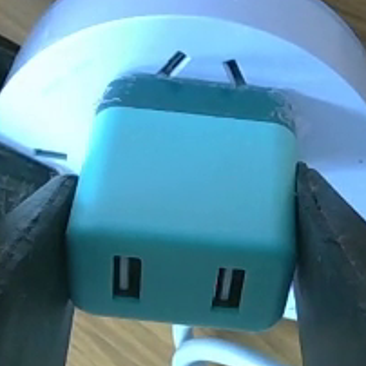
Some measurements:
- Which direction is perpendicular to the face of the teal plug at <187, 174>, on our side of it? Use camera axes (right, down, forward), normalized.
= x=0.07, y=-0.63, z=-0.78
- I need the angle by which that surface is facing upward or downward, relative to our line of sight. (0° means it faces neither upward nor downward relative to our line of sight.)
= Upward by 40 deg
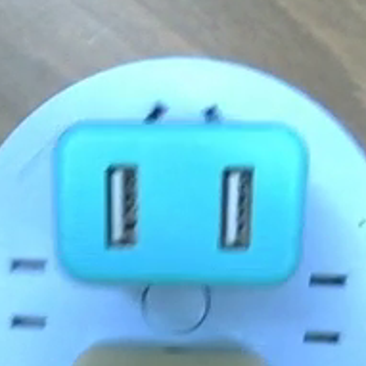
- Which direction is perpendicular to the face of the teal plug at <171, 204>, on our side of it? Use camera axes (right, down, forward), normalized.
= x=-0.01, y=-0.01, z=-1.00
